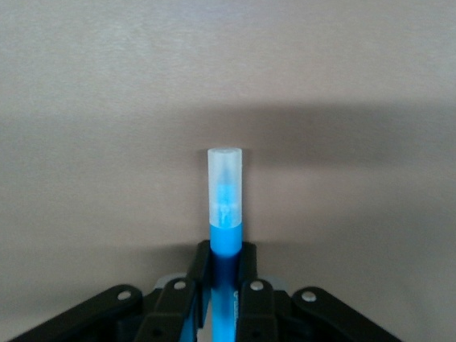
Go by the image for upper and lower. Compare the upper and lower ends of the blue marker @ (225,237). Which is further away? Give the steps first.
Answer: Ends: upper (227,148); lower (223,341)
Axis, lower to upper (right, down, forward): x=0.02, y=-0.97, z=-0.26
Result: Lower.
